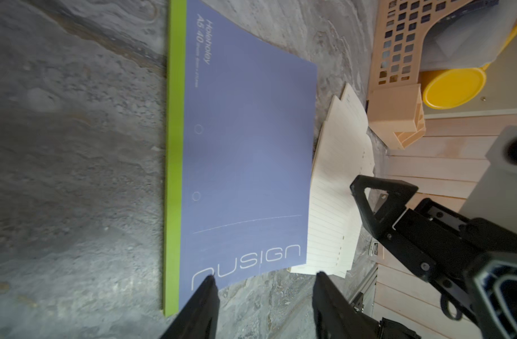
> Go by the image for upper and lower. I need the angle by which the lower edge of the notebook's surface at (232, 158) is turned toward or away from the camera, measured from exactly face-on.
away by 3 deg
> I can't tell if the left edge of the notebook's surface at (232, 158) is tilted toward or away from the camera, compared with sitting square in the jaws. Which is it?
toward
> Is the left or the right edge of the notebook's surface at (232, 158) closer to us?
left
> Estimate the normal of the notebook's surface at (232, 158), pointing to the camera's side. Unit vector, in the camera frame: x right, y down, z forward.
x=0.68, y=0.09, z=-0.73
